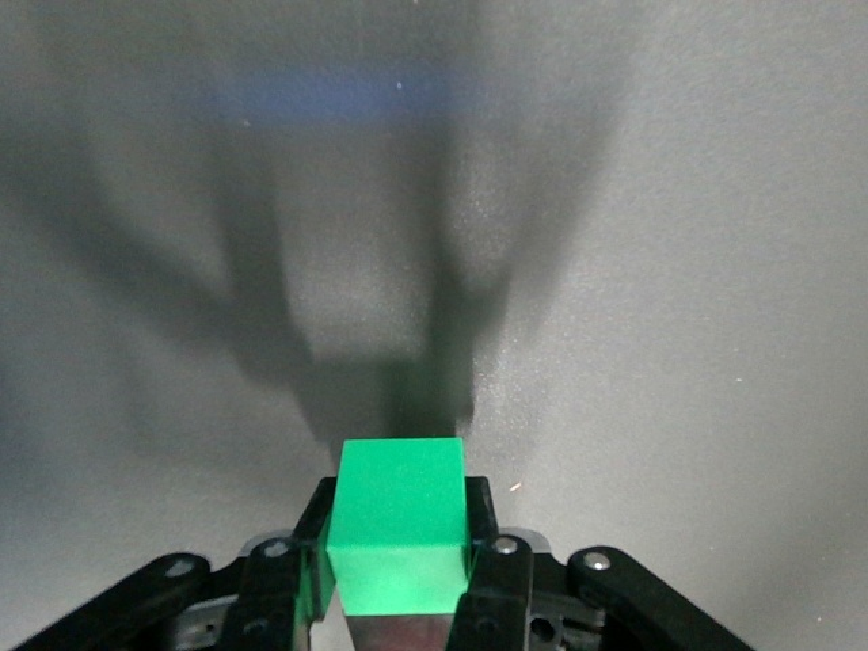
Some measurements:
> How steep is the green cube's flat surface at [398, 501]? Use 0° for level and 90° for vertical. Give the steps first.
Normal (right, down, forward): x=-0.03, y=-0.80, z=-0.60
Up: x=0.01, y=0.57, z=-0.82
Result: 88°
